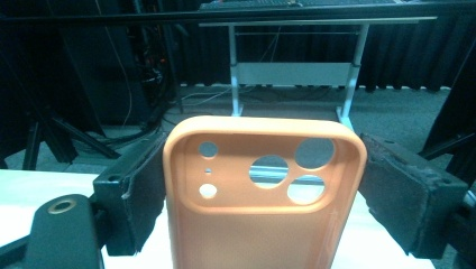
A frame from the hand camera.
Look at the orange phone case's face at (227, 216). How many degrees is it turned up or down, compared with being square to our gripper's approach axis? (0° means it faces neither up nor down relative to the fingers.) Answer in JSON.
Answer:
{"direction": "down", "degrees": 1}
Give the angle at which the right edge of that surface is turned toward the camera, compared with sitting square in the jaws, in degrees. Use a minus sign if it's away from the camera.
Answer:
-2
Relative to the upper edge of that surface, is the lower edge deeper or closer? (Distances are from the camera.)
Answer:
Deeper
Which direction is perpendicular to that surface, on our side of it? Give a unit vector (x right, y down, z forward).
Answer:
[0.04, 0.32, -0.95]
